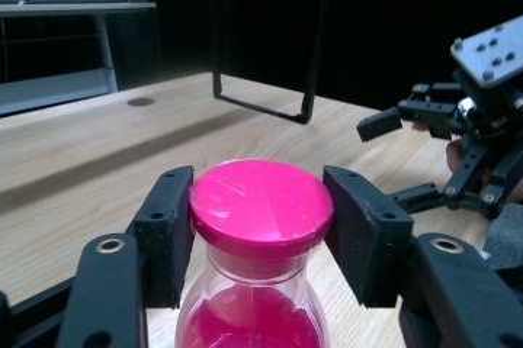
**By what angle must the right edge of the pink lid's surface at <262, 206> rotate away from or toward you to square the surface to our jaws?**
Turn it toward me by 3°.

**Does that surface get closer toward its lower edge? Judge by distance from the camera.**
Yes.

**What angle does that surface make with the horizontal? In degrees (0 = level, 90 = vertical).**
3°.

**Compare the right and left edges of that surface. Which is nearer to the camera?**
The left edge.

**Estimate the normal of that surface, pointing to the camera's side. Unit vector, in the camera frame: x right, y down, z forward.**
(0.11, -0.84, -0.52)

